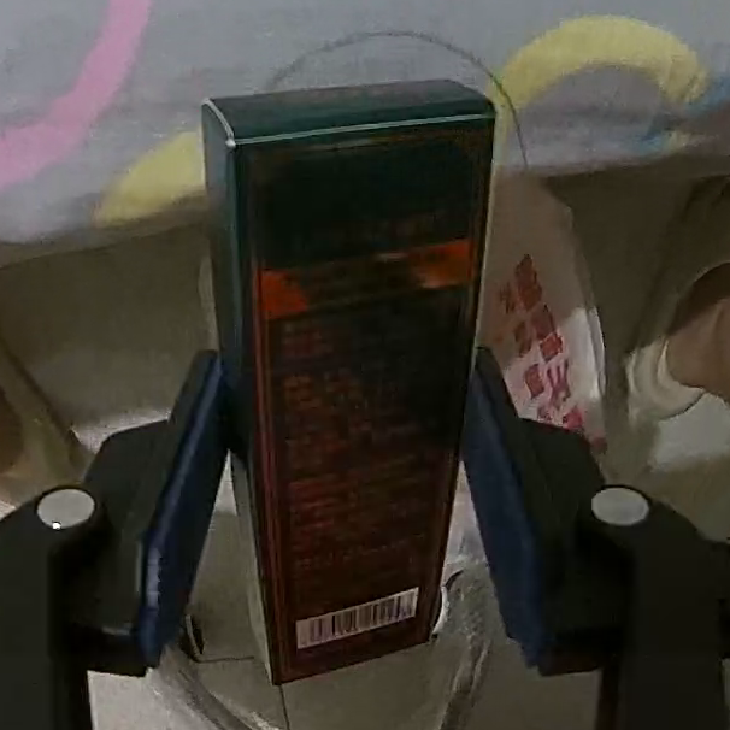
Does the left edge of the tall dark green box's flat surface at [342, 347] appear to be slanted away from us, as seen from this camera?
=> no
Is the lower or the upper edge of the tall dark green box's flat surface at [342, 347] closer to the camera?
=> upper
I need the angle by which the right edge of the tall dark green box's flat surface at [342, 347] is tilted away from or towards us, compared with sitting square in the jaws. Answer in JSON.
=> {"direction": "away", "degrees": 17}
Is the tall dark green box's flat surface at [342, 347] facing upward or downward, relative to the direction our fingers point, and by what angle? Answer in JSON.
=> {"direction": "down", "degrees": 5}
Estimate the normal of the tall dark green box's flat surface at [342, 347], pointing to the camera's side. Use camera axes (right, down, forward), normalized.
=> (0.33, 0.54, -0.77)
